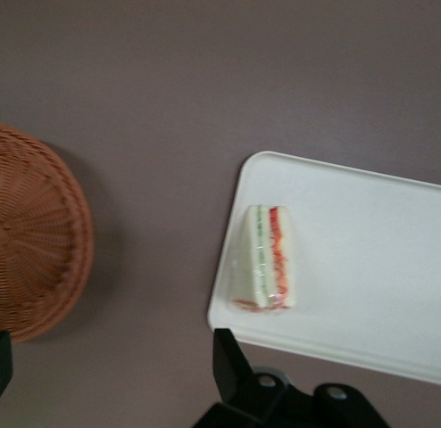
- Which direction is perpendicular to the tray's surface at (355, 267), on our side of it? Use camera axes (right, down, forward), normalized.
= (0.11, 0.10, -0.99)
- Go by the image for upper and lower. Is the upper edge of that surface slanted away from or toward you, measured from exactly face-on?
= Toward
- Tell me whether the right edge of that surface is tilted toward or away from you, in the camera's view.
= Away
